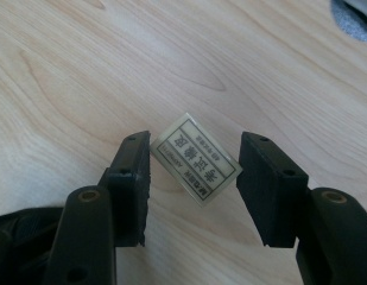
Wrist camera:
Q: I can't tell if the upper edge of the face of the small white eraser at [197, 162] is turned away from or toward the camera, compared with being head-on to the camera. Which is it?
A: toward
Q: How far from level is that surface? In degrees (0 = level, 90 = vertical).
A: 18 degrees
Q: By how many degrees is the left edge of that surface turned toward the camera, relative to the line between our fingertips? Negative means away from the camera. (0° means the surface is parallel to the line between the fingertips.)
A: -8
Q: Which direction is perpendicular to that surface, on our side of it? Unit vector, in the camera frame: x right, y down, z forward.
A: x=-0.09, y=0.13, z=-0.99
